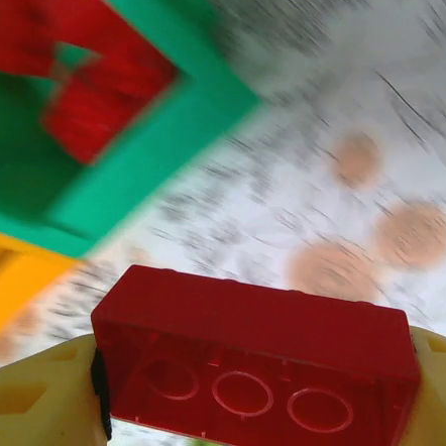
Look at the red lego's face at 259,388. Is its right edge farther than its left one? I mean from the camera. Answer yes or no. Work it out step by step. Normal (right, down, forward): [-0.26, 0.41, -0.87]
Result: No.
